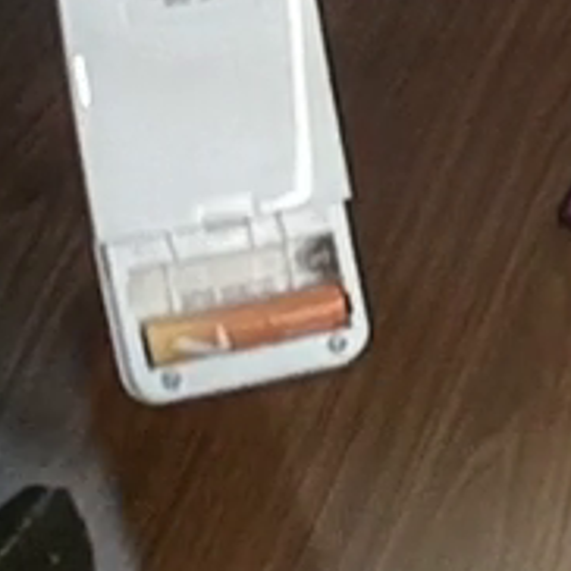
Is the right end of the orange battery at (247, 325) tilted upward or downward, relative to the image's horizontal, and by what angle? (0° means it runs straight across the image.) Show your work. Ends: right (347, 303); left (146, 346)
Result: 12 deg up
